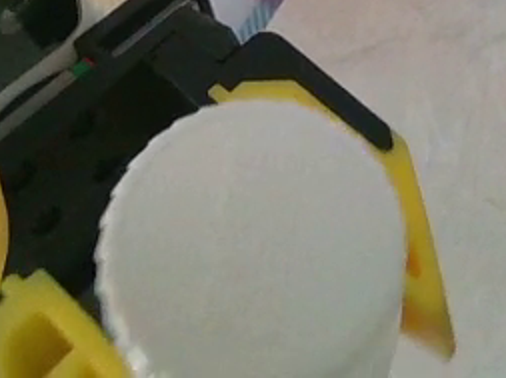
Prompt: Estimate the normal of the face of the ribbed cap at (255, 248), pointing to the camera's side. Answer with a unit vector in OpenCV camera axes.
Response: (-0.06, -0.34, -0.94)

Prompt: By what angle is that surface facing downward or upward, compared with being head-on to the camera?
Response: up by 16°

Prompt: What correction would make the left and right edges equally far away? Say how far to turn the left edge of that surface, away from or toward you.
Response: turn it toward me by 3°

